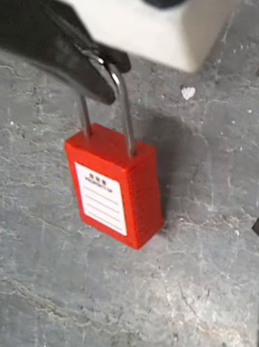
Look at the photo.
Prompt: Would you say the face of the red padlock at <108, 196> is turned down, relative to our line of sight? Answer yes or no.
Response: yes

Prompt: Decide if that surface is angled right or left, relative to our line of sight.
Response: left

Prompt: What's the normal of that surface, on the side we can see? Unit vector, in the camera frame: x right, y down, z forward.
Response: x=-0.64, y=0.41, z=-0.65

